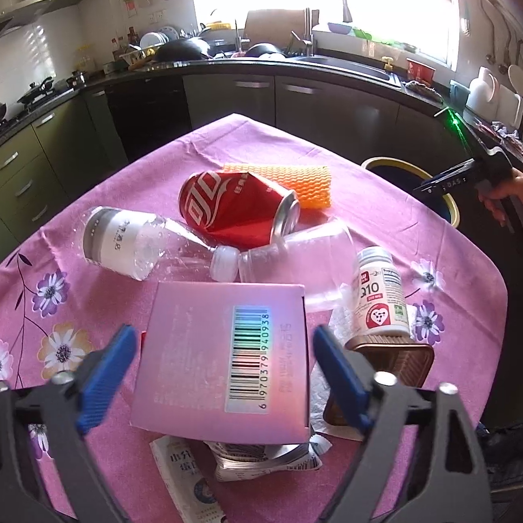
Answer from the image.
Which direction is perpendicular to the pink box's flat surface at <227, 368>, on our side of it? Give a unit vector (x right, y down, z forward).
[0.05, -0.61, -0.79]
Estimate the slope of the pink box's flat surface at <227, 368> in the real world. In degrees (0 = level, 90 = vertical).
2 degrees
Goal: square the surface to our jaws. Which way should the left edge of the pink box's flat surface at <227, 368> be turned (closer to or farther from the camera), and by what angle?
turn it closer to the camera by 5 degrees
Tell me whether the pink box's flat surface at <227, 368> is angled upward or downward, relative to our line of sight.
upward
